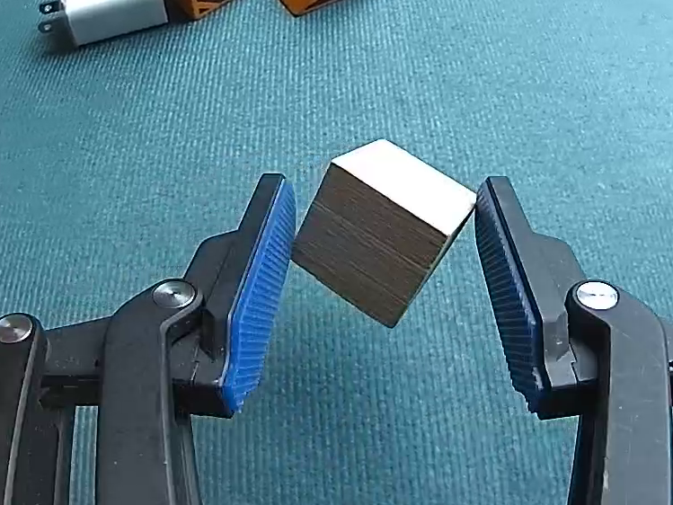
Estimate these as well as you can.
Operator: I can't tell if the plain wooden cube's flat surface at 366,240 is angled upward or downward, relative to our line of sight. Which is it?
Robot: down
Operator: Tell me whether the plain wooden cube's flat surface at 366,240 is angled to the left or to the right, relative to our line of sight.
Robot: left
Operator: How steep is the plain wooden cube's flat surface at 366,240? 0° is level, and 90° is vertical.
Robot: 63 deg
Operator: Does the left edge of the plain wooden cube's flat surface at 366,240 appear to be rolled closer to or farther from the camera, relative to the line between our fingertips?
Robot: farther
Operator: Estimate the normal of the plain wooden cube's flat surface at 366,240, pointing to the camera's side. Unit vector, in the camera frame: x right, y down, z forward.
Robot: (-0.52, 0.48, -0.71)
